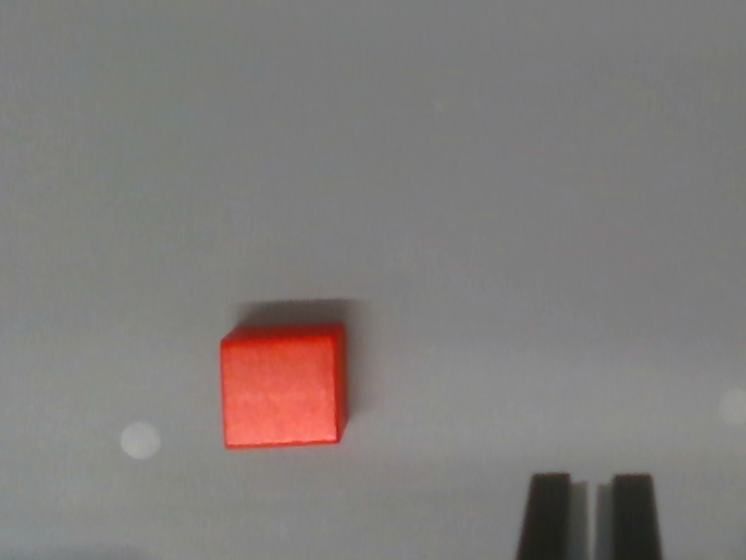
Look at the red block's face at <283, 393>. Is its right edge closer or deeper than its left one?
Closer
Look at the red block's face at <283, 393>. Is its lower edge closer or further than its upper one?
Further
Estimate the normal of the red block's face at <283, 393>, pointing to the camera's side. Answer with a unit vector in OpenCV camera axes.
[-0.15, 0.20, -0.97]
